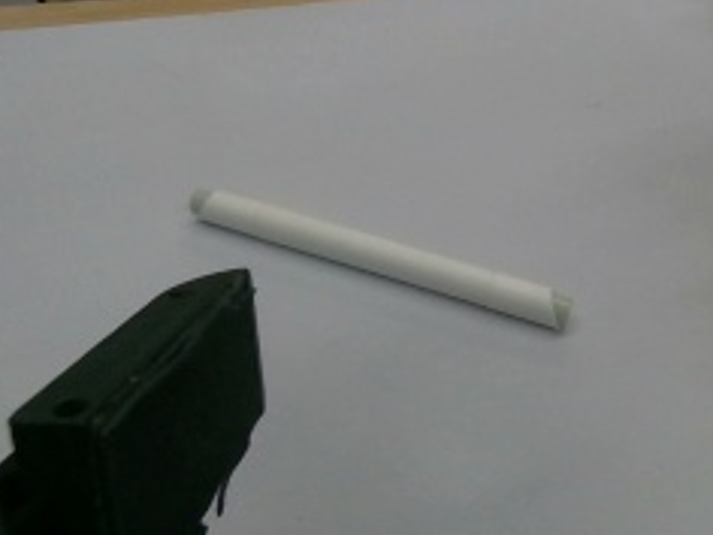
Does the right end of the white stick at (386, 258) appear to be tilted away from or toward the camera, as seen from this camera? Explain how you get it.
Ends: right (570, 313); left (191, 200)
Axis, left to right (right, down, forward): (0.89, 0.28, -0.36)
Result: Toward
